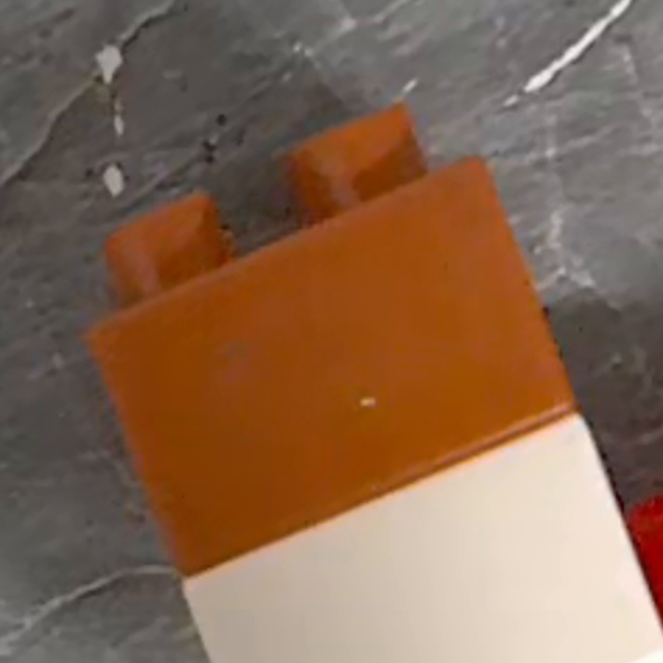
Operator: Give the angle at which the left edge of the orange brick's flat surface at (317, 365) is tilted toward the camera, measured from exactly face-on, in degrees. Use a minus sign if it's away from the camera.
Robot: 3
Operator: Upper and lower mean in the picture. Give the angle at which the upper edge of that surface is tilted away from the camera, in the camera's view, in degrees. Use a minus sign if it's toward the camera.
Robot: -4
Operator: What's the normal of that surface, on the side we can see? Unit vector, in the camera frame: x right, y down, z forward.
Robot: (0.06, 0.05, -1.00)
